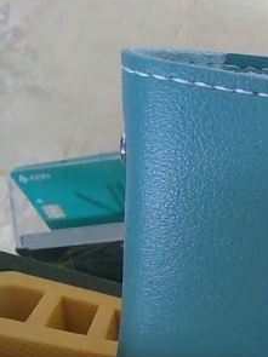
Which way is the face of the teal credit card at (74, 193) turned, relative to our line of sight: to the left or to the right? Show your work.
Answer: Normal (right, down, forward): [-0.48, 0.49, -0.73]
Result: To the left
